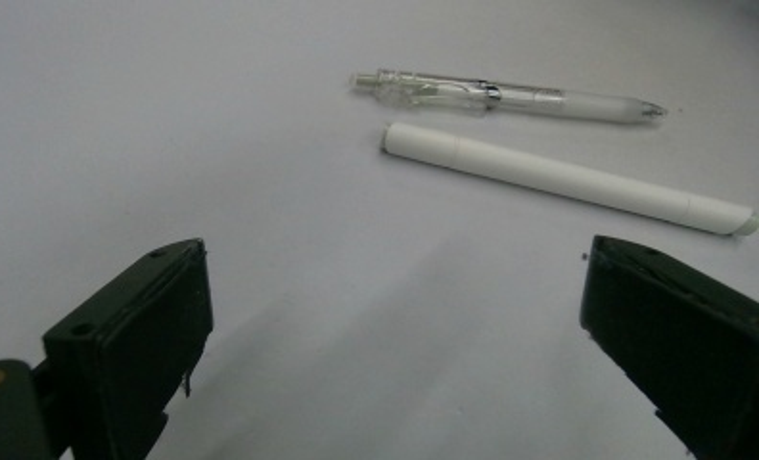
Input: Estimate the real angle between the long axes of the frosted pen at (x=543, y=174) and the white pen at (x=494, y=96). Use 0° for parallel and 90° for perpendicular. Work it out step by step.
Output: Ends: right (x=758, y=226); left (x=384, y=135)
Axis, left to right (right, down, forward): [0.97, 0.24, 0.03]
Other ends: right (x=666, y=113); left (x=351, y=83)
Other axis, left to right: [0.99, 0.07, 0.12]
Result: 11°
